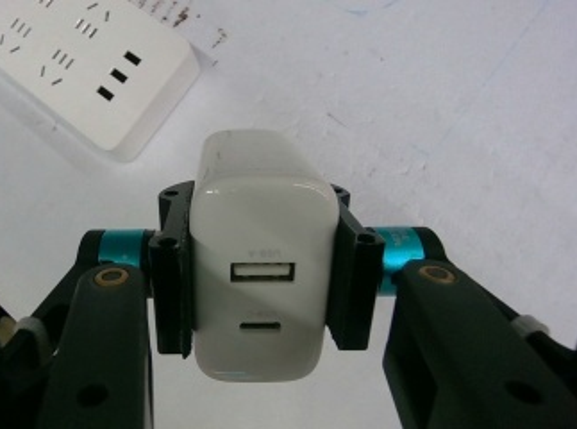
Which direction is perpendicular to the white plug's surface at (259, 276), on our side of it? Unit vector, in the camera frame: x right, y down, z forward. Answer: (0.18, 0.32, -0.93)
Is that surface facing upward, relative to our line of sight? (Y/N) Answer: N
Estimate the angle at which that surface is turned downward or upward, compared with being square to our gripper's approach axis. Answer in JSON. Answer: {"direction": "down", "degrees": 1}
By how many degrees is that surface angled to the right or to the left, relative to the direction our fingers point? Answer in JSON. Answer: {"direction": "left", "degrees": 1}
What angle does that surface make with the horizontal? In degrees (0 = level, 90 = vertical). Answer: 27°
